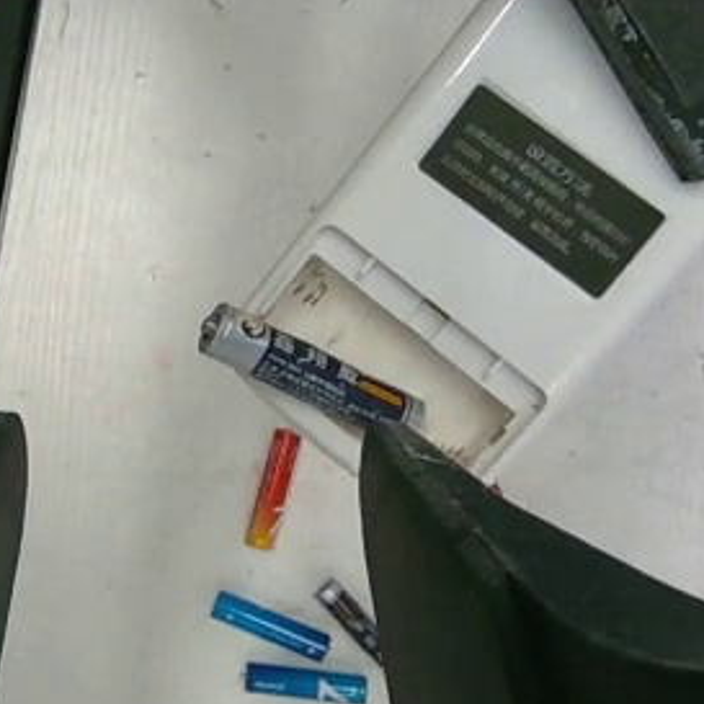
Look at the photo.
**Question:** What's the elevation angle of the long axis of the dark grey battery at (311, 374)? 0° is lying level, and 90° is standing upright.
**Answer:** 10°

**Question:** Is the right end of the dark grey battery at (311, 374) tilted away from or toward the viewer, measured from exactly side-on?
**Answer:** away

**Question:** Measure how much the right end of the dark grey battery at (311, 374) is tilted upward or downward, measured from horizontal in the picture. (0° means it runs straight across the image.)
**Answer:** 25° down

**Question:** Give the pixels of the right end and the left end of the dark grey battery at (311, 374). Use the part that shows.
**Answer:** (422, 425) and (203, 324)

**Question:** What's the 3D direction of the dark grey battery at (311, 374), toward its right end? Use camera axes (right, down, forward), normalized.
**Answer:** [0.87, 0.41, 0.25]

